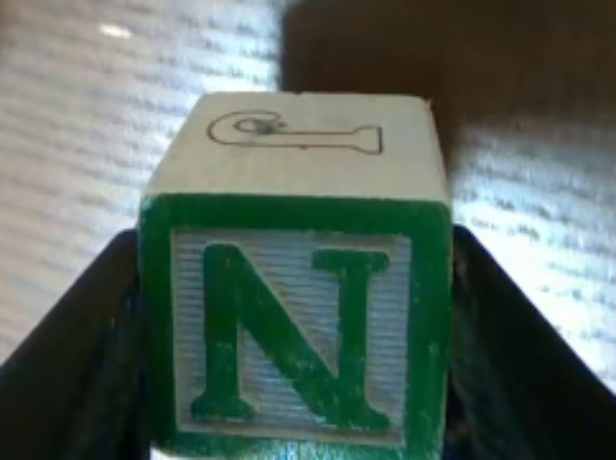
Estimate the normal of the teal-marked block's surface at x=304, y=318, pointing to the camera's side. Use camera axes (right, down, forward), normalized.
x=-0.08, y=0.43, z=-0.90
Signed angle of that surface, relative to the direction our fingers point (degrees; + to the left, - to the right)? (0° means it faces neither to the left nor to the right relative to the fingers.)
6
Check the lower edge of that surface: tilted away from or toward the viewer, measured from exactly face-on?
away from the viewer
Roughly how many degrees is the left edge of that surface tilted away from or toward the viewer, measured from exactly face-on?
5 degrees away from the viewer
